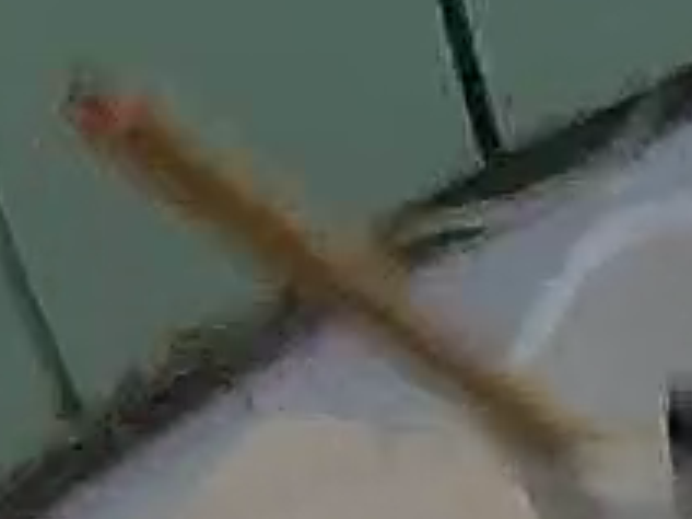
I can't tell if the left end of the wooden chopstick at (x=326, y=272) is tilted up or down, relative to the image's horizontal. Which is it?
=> Up
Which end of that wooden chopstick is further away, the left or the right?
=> Right
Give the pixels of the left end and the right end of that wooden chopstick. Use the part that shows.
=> (x=74, y=83) and (x=587, y=455)
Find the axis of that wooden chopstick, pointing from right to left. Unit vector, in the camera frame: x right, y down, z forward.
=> x=-0.73, y=-0.50, z=-0.46
